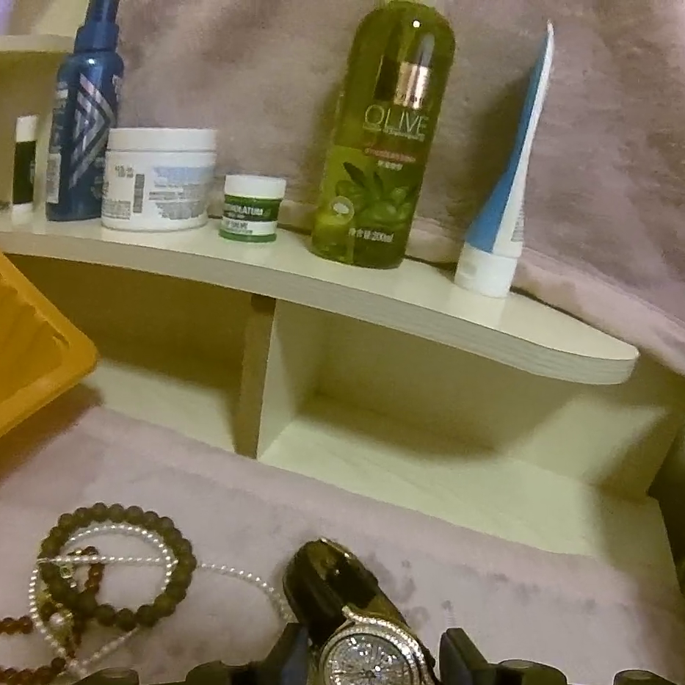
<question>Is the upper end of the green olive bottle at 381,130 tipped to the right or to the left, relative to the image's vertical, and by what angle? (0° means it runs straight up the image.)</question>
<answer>14° to the right</answer>
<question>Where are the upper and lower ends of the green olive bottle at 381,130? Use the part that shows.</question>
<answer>415,0 and 350,265</answer>
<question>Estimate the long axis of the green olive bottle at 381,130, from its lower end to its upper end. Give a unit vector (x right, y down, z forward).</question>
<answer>(0.19, -0.94, -0.28)</answer>
